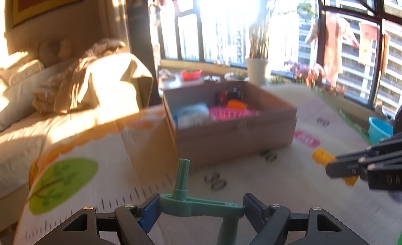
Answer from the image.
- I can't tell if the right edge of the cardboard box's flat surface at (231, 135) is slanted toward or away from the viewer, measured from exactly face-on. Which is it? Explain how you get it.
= Normal (right, down, forward): (0.26, 0.41, -0.87)
Result: away from the viewer
